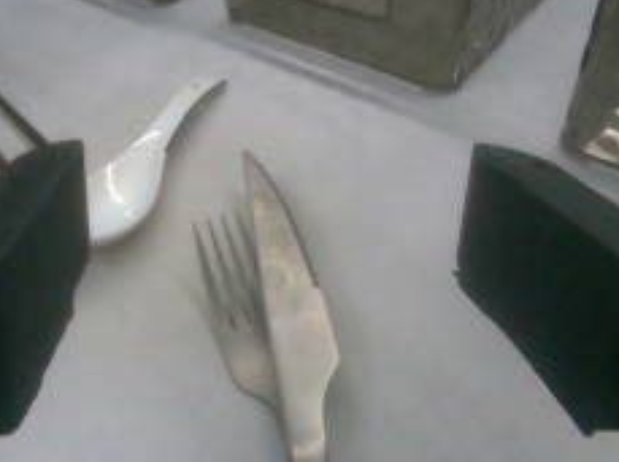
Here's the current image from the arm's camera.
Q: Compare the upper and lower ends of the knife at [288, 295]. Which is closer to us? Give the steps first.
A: Ends: upper [257, 150]; lower [322, 460]
Axis, lower to upper (right, down, forward): [-0.20, -0.77, 0.61]
Result: The lower end
